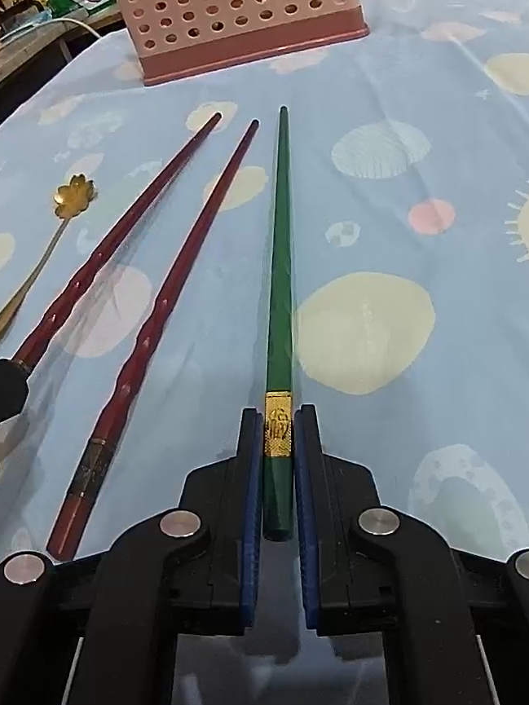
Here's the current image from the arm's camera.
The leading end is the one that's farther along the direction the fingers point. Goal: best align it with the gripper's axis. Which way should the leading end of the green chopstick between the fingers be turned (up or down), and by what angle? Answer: Turn it down by 28°.
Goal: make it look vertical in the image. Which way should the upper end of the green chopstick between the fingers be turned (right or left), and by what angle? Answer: Turn it left by 1°.
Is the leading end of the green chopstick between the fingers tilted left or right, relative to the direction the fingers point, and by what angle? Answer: 0°.
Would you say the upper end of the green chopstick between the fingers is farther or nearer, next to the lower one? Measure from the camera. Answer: Farther.
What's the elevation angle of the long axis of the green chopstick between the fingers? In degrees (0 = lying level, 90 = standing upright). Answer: 4°.
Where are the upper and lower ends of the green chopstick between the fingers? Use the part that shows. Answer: (283, 107) and (278, 539)
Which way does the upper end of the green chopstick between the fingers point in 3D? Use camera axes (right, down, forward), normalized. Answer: x=0.03, y=-0.75, z=0.66
